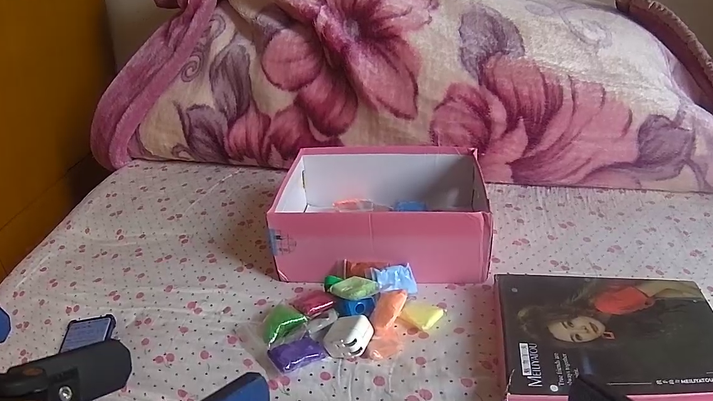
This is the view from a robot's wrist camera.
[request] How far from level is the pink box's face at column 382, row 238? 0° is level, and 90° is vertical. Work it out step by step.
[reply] Normal (right, down, forward): [-0.11, 0.48, -0.87]
Up: [-0.07, -0.88, -0.46]
Result: 89 degrees
